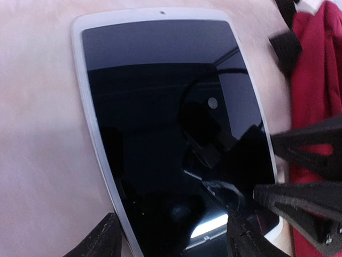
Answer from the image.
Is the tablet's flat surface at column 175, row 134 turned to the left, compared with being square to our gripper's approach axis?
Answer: no
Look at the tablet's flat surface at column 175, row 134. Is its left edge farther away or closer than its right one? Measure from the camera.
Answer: closer
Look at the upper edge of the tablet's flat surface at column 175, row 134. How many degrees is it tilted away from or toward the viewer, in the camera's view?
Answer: 5 deg away from the viewer
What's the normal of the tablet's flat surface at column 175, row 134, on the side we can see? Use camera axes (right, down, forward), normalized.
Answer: x=0.33, y=-0.10, z=-0.94
